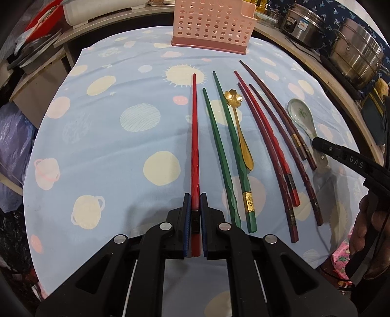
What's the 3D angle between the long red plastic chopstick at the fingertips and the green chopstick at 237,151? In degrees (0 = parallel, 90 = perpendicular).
7°

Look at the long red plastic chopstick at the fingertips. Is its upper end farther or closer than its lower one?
farther

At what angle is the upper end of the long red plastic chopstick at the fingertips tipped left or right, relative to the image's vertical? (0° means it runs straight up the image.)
left by 1°

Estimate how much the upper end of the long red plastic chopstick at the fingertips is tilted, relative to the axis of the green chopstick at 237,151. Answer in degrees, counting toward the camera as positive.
-5

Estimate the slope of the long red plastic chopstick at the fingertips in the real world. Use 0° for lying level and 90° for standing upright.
4°

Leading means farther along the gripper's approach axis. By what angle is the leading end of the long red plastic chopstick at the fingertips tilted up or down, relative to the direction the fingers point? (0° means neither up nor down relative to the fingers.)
up by 44°

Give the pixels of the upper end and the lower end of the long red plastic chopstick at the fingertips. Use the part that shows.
194,73 and 196,256

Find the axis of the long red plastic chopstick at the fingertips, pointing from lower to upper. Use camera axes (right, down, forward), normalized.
(-0.01, -0.86, 0.51)

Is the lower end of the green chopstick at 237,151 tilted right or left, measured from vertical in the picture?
right

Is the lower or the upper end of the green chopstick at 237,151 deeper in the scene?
upper

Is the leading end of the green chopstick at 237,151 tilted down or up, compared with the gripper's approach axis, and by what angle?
up by 49°

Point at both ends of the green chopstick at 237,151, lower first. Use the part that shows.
253,232 and 213,71

